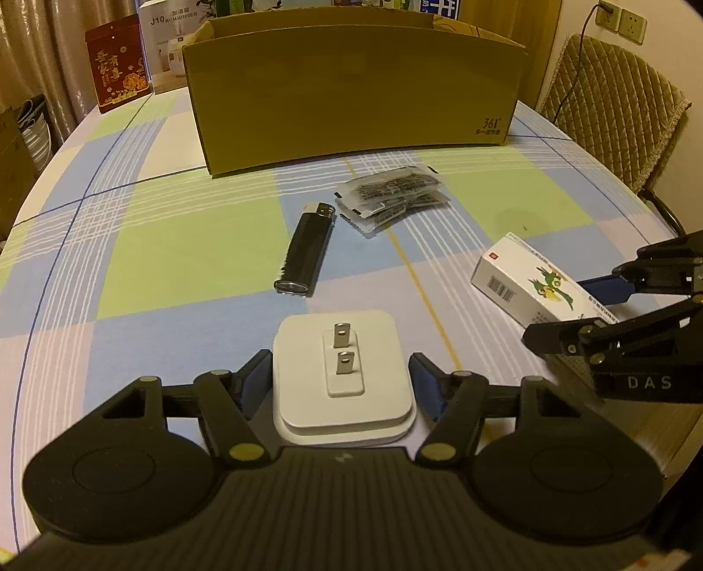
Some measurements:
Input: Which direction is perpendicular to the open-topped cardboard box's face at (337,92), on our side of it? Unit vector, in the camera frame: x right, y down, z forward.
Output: [0.29, 0.79, -0.55]
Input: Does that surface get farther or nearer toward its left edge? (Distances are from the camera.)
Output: Nearer.
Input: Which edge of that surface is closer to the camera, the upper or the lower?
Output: Upper.
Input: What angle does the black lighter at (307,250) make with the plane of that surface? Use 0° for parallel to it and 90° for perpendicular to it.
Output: 64 degrees.
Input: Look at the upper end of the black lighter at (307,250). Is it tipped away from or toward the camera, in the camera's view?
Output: Away.
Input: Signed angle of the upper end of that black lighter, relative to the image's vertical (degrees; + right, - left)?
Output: 19
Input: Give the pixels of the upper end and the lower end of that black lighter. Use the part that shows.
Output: (324,202) and (291,297)
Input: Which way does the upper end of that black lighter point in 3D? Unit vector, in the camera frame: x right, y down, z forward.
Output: [0.15, -0.77, 0.62]
